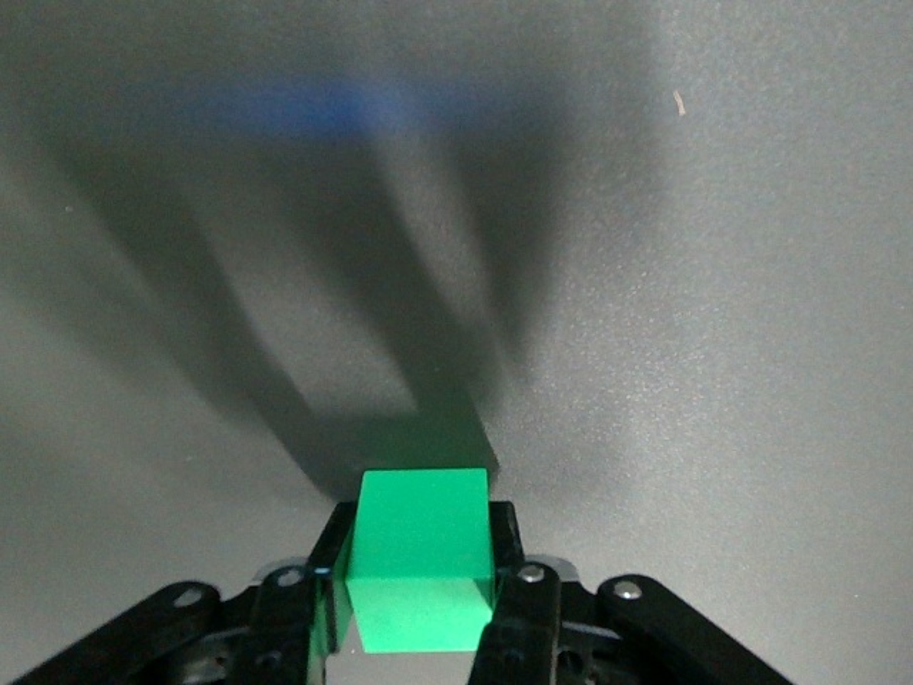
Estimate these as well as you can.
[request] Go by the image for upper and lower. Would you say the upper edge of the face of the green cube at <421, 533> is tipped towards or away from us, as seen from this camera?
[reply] Away
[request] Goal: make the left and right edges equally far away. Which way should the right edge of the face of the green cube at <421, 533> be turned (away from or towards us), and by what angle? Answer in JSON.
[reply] {"turn": "away", "degrees": 4}
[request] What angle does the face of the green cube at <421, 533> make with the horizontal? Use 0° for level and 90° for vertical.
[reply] 88°
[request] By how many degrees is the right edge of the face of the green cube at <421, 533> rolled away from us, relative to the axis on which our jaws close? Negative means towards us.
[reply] 1
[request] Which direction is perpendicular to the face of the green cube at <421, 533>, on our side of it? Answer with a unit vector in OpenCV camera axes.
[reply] (-0.01, -0.80, -0.60)
